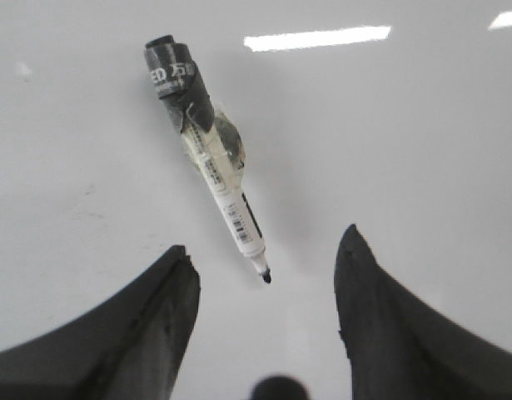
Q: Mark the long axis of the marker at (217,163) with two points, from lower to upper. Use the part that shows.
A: (269,282) and (162,36)
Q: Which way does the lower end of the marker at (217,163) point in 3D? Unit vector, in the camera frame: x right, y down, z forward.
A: [0.34, 0.82, 0.47]
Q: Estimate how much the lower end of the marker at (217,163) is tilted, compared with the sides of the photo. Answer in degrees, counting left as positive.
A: -24
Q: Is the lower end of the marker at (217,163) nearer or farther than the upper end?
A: farther
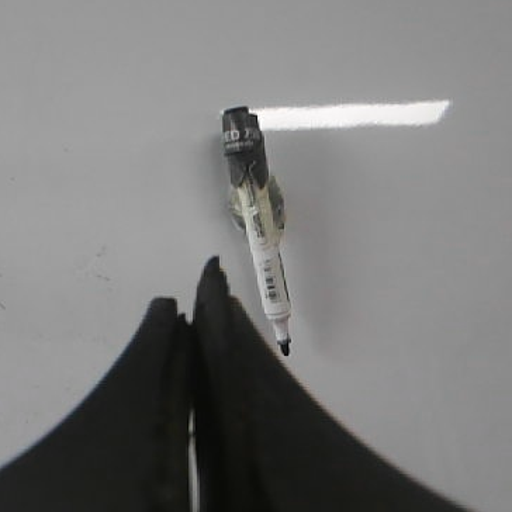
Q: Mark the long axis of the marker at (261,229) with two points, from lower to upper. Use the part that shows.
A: (287,354) and (236,107)
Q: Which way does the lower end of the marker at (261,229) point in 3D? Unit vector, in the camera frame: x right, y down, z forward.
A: [0.18, 0.88, 0.43]
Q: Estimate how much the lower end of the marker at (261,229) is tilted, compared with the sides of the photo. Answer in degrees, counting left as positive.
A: -12
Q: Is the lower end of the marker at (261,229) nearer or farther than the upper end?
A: farther
